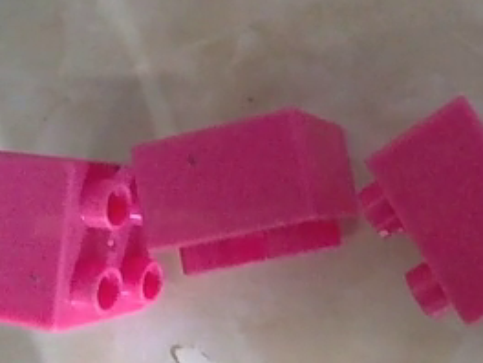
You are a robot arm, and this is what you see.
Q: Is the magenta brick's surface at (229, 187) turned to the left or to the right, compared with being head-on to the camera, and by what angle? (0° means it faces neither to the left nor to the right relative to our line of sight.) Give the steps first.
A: Normal (right, down, forward): [-0.39, -0.07, -0.92]
Result: 24° to the left.
